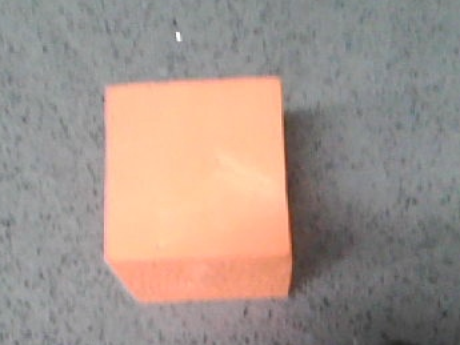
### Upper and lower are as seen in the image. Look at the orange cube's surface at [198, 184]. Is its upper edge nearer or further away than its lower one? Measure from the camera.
further away

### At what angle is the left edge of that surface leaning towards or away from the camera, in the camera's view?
away by 6 degrees

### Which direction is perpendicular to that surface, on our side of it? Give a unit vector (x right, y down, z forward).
x=-0.05, y=-0.40, z=-0.92

